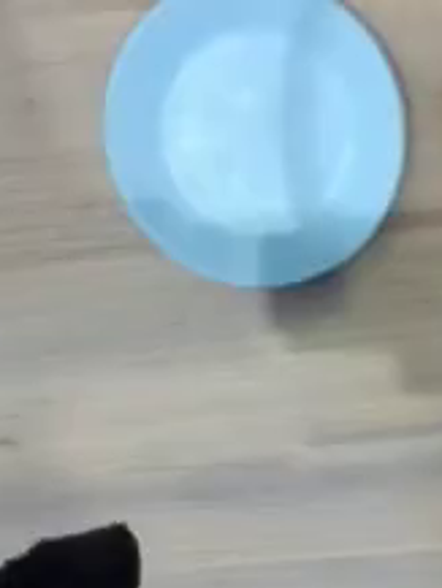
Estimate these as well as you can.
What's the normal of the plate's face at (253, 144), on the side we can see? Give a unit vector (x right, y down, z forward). [-0.17, 0.20, -0.96]
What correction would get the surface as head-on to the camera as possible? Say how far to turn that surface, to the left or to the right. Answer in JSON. {"turn": "right", "degrees": 8}
